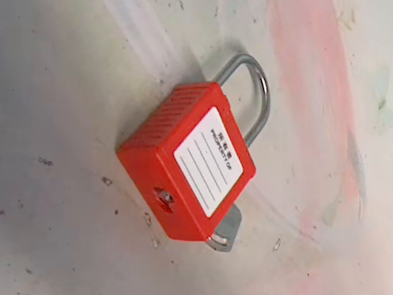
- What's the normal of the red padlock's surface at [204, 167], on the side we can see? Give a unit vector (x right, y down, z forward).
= (0.74, -0.06, -0.67)
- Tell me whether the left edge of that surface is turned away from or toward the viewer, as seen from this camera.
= Toward the viewer
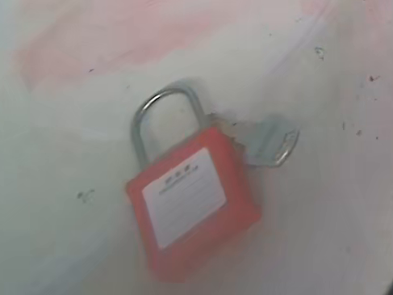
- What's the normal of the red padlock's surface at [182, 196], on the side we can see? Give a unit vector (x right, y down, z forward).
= (-0.42, -0.39, -0.82)
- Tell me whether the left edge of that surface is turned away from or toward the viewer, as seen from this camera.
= Away from the viewer
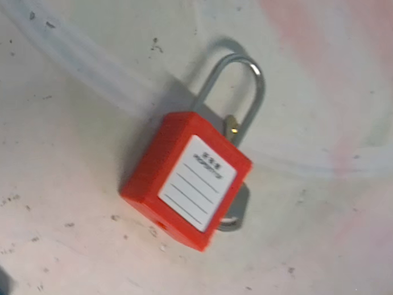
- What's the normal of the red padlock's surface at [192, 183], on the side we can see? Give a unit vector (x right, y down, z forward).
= (0.61, 0.05, -0.79)
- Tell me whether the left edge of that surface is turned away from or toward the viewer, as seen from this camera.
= Toward the viewer
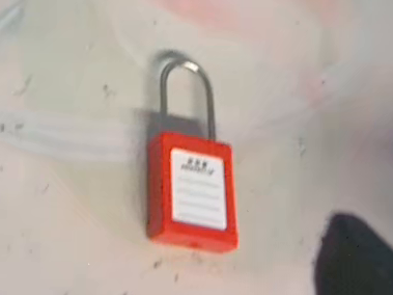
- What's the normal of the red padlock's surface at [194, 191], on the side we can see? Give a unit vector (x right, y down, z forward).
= (0.41, -0.25, -0.88)
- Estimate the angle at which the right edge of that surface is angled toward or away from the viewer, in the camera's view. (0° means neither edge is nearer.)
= 24° away from the viewer
